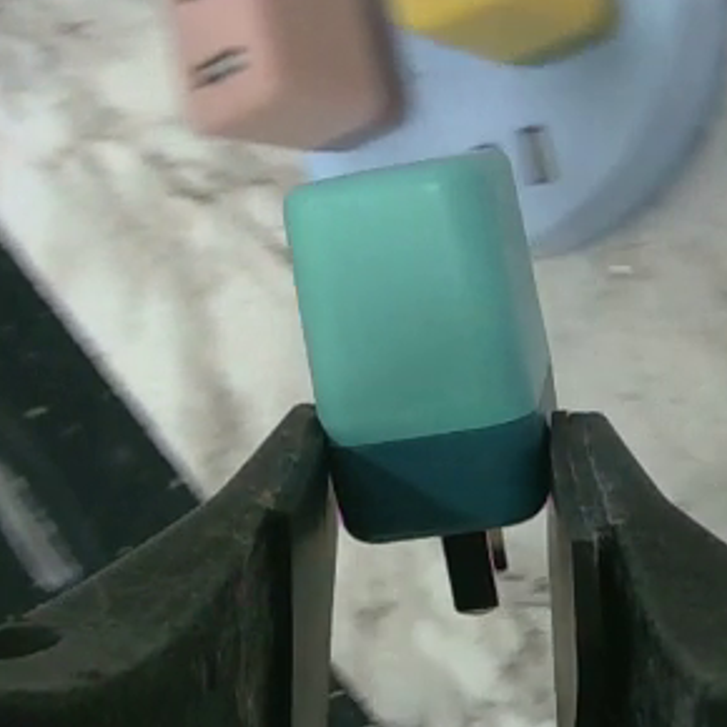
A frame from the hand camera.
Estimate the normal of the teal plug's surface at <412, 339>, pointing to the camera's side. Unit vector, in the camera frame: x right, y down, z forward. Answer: (-0.21, 0.17, -0.96)
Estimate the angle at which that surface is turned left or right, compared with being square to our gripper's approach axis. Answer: left by 8°
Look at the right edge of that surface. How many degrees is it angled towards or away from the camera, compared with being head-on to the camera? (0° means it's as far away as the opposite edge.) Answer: towards the camera by 10°
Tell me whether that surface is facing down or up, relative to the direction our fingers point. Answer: up
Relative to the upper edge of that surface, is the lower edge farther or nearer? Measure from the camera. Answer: farther
